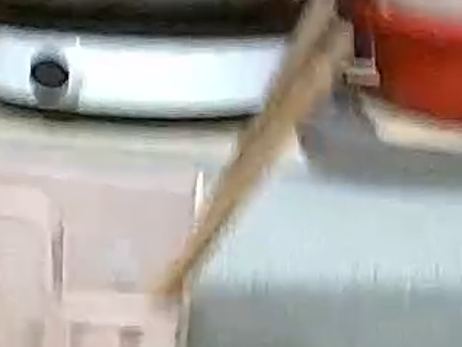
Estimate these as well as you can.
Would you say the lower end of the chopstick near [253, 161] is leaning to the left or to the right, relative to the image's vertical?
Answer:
Left
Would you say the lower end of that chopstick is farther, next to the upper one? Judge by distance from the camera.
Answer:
Yes
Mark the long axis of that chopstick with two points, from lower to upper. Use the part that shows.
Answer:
[160, 300] and [343, 22]
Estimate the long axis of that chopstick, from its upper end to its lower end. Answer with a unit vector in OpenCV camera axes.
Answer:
x=-0.44, y=0.67, z=0.60
